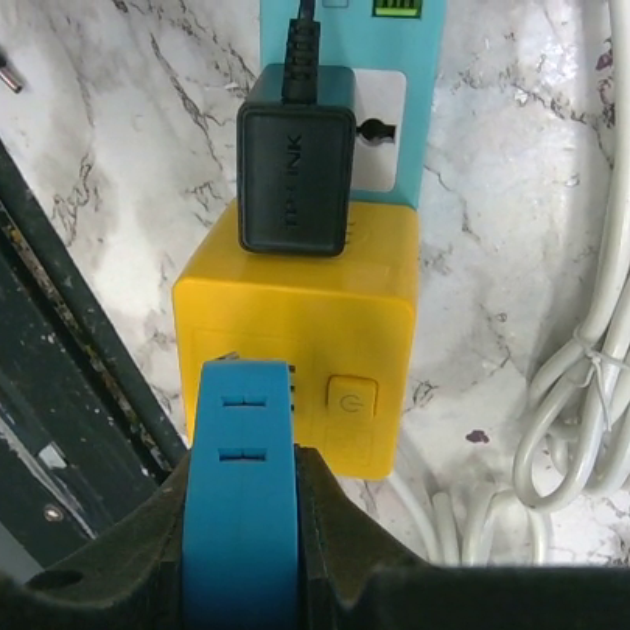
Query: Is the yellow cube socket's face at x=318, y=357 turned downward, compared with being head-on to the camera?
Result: yes
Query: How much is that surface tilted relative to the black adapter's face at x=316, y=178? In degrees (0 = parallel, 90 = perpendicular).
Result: 3°
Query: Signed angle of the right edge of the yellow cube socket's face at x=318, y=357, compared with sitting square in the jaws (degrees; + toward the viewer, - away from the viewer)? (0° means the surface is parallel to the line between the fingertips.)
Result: 11
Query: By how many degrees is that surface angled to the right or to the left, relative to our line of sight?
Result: 10° to the left
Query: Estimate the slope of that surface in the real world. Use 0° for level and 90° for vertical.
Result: 2°
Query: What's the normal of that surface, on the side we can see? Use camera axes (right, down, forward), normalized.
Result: [-0.15, 0.46, -0.87]
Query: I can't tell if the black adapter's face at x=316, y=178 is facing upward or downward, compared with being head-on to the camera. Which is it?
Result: downward
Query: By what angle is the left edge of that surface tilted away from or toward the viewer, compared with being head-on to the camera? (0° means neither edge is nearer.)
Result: 8° away from the viewer
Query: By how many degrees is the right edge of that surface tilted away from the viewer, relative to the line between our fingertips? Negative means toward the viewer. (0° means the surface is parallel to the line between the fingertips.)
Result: -10
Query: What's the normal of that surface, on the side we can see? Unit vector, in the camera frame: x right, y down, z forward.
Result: [-0.13, 0.50, -0.86]
